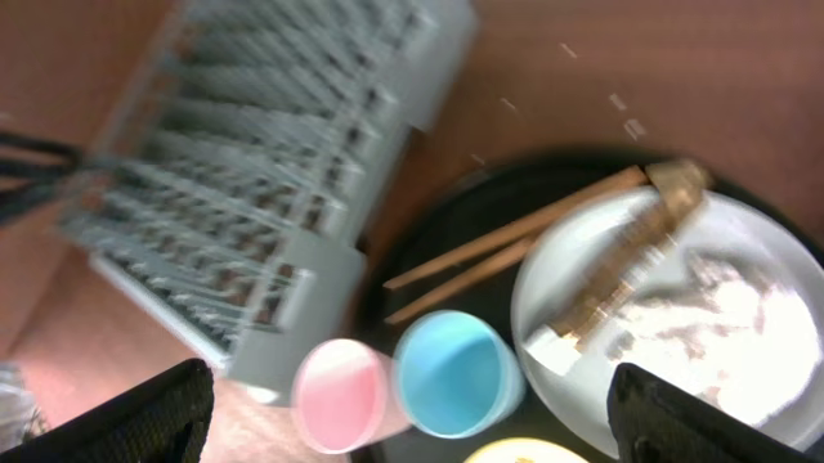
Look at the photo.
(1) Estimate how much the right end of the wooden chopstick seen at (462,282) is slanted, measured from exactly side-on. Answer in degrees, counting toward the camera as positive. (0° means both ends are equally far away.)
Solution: 14
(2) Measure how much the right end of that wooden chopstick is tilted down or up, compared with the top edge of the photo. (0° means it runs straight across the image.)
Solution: 29 deg up
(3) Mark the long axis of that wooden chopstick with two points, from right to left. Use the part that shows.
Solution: (538,239) and (387,323)
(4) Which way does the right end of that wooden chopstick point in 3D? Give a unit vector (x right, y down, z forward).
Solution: (0.82, -0.50, -0.27)
